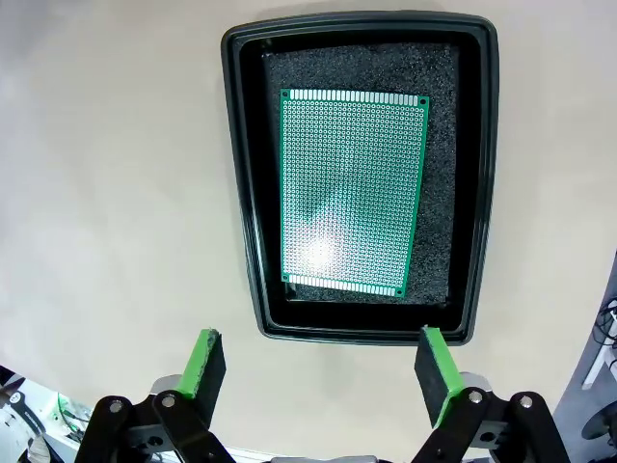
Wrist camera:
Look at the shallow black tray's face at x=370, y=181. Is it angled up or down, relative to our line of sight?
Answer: Down
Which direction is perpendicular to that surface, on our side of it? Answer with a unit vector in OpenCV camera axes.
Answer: (-0.19, 0.35, -0.92)
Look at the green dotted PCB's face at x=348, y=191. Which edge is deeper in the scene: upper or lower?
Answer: Lower
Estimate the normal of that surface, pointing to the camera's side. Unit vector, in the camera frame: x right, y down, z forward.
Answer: (-0.20, 0.36, -0.91)
